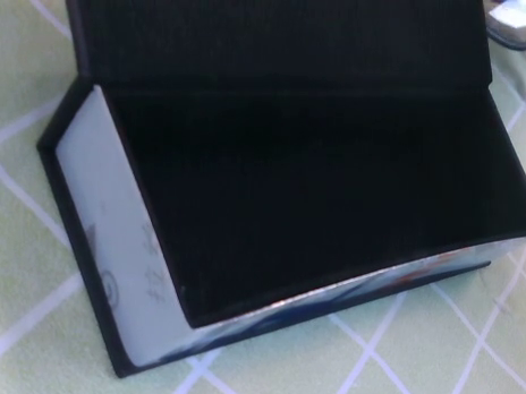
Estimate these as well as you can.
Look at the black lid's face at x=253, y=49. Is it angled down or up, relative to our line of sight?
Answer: Up
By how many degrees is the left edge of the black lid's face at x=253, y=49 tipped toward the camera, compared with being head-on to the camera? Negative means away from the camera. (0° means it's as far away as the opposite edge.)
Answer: 35
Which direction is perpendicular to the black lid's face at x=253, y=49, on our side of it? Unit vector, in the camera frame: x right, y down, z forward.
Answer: [0.55, -0.13, -0.82]
